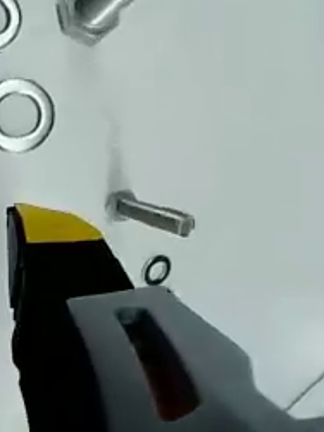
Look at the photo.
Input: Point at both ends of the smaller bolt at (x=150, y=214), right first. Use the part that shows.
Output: (x=194, y=228) and (x=107, y=200)
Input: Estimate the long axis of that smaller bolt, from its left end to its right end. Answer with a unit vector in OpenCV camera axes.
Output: (0.55, 0.19, -0.81)
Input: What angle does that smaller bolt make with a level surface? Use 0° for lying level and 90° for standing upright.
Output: 89°
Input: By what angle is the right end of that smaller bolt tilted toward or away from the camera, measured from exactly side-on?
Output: 58° toward
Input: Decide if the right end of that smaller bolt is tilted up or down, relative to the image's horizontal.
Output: Down
